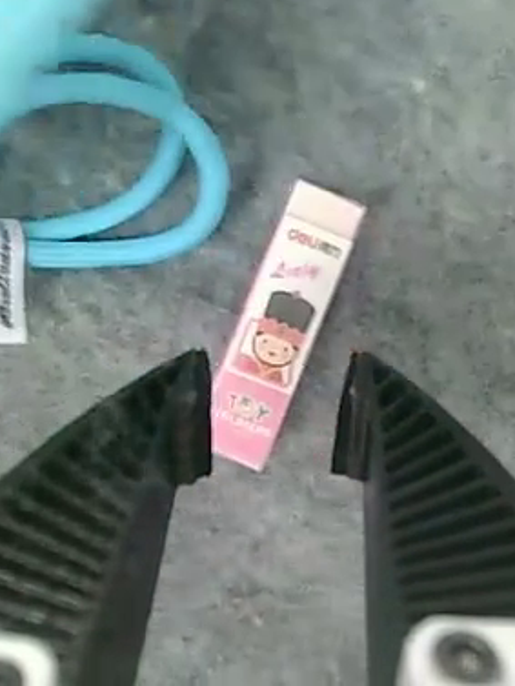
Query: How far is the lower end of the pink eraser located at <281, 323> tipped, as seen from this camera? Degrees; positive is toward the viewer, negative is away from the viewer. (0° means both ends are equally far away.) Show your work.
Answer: Ends: lower <226, 457>; upper <334, 193>
Axis, upper to lower (right, down, forward): [-0.38, 0.92, 0.06]
Result: -2
